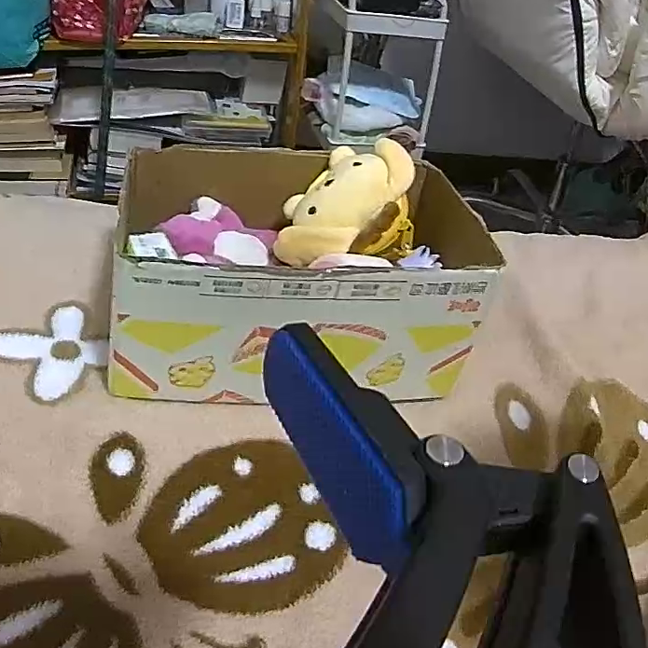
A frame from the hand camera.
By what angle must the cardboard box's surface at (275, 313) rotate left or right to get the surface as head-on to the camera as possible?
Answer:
Turn it 11° left.
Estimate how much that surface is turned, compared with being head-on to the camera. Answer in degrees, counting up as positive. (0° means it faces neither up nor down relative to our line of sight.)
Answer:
-43
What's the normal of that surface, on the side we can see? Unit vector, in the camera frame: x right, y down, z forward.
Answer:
(0.21, 0.68, -0.70)
